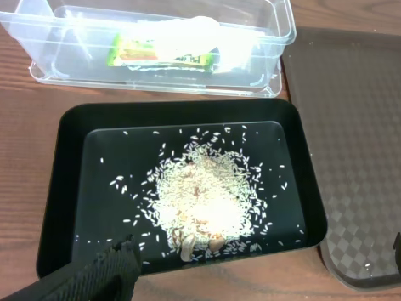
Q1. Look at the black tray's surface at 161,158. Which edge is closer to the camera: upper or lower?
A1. the lower edge

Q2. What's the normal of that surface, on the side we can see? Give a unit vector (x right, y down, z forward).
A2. x=0.00, y=-0.44, z=-0.90

